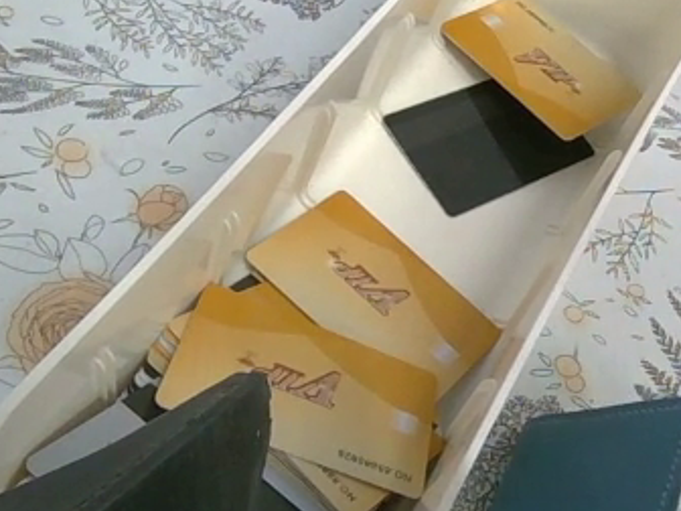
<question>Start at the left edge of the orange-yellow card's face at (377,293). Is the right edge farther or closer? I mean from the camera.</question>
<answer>Farther</answer>
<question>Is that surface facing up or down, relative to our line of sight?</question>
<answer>Up</answer>
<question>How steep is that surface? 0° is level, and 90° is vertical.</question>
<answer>8 degrees</answer>
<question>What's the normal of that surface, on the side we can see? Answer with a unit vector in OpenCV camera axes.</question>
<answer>(0.27, -0.56, -0.78)</answer>
